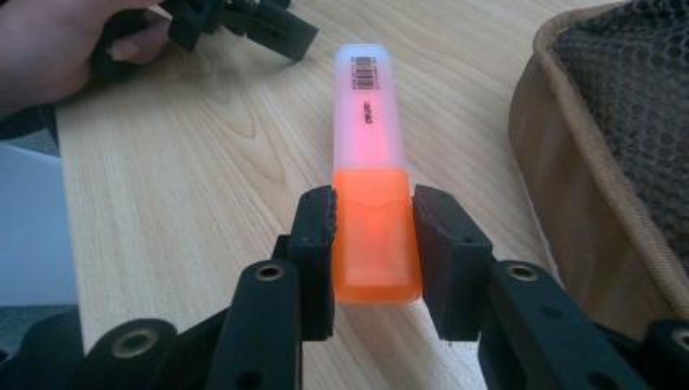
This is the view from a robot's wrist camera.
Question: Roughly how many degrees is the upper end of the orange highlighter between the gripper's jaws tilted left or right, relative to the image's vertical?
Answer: 3 degrees left

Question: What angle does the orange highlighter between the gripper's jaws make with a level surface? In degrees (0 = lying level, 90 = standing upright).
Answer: 4 degrees

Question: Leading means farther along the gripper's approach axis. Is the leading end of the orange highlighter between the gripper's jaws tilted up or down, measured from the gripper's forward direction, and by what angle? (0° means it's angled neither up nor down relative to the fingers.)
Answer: 38 degrees up

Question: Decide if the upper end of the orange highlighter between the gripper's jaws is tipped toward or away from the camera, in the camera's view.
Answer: away from the camera

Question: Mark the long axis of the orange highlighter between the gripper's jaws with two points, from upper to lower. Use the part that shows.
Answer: (362, 43) and (376, 302)

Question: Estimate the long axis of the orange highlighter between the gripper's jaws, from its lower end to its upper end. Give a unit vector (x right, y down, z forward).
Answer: (0.00, -0.83, 0.55)

